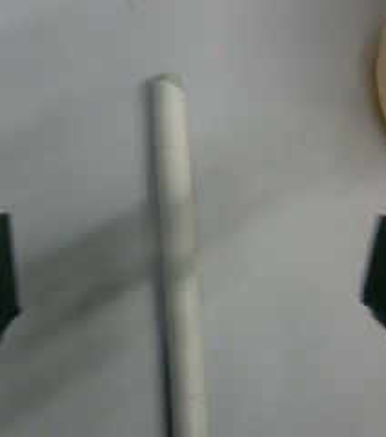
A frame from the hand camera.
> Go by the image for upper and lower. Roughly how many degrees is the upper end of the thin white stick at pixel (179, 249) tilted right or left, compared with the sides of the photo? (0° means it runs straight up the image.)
Left by 4 deg
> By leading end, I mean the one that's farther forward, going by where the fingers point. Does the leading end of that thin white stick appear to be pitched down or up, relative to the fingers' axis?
Up
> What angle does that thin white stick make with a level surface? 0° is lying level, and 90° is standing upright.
2 deg
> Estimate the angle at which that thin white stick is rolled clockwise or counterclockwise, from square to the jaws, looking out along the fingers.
Counterclockwise by 4 deg
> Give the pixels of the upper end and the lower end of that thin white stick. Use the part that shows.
(167, 75) and (191, 436)
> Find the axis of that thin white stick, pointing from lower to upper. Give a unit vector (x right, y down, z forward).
[-0.07, -1.00, 0.01]
